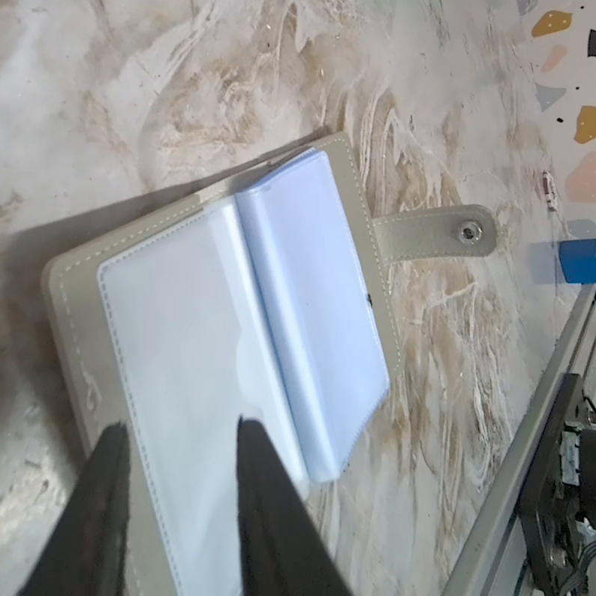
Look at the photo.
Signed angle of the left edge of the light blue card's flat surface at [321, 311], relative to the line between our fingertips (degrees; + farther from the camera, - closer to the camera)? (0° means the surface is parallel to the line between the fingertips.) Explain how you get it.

Normal (right, down, forward): x=0.83, y=-0.04, z=-0.55
Line between the fingertips: x=0.97, y=-0.03, z=0.23
Result: -44

